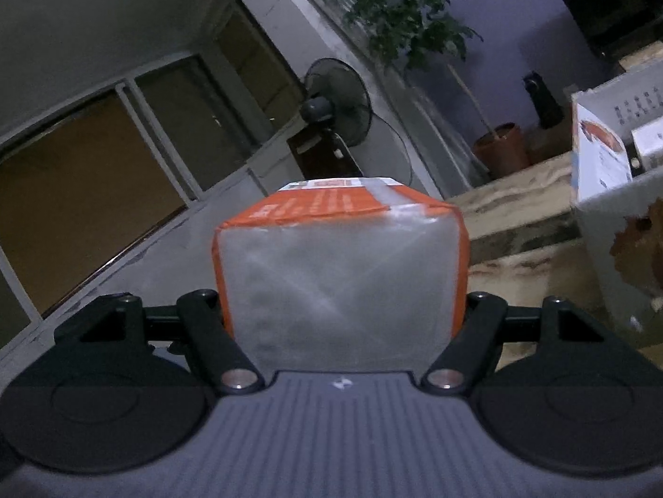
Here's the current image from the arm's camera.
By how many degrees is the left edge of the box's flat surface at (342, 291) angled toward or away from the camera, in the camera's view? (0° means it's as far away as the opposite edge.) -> Away by 1°.
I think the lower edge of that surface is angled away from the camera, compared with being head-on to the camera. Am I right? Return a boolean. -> True
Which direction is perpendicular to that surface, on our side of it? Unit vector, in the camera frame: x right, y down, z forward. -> x=-0.04, y=0.17, z=-0.98
